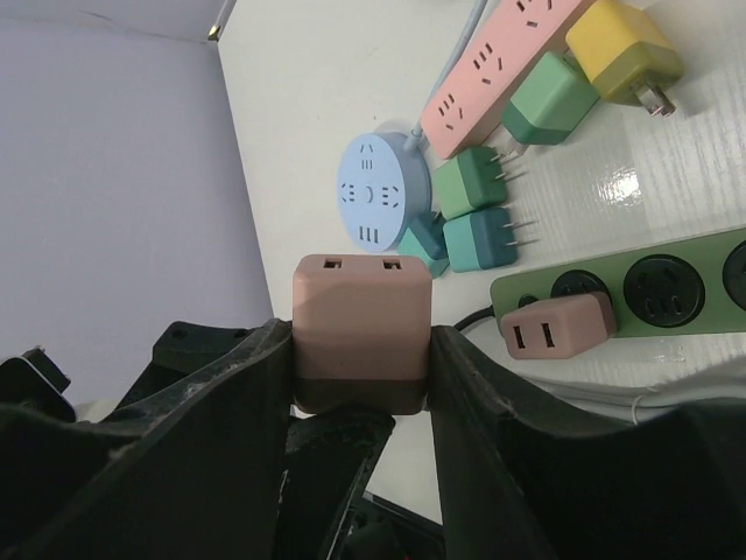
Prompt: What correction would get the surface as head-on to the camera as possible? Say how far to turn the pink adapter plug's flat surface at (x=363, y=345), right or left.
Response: turn it 2° right

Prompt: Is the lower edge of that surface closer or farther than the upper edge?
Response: farther

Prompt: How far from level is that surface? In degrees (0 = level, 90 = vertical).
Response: 54°

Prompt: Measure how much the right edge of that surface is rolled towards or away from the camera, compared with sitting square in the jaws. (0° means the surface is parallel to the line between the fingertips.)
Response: 1° towards the camera

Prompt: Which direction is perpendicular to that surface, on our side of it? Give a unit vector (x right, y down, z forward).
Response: (-0.01, 0.24, -0.97)

